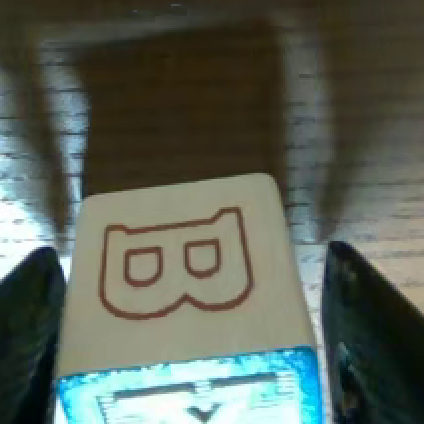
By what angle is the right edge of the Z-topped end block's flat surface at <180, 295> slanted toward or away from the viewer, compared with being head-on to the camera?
Toward the viewer by 5°

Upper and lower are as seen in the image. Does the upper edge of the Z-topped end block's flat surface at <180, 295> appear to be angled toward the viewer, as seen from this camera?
Nope

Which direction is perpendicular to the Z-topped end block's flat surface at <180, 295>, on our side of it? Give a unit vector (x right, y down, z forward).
(-0.04, -0.63, -0.77)

